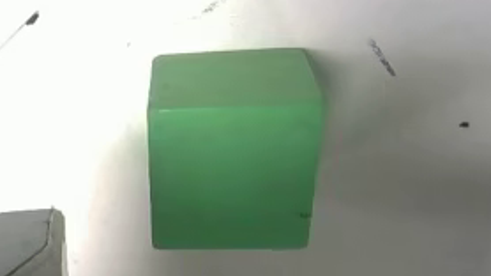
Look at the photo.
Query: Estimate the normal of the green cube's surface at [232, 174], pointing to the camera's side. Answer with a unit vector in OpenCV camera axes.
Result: (0.07, 0.40, -0.92)
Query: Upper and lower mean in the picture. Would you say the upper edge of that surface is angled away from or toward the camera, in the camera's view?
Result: toward
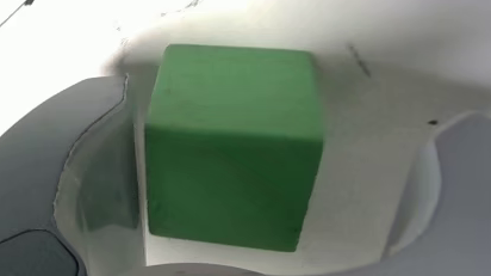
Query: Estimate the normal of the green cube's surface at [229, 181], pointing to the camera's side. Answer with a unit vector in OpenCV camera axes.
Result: (-0.01, 0.50, -0.86)
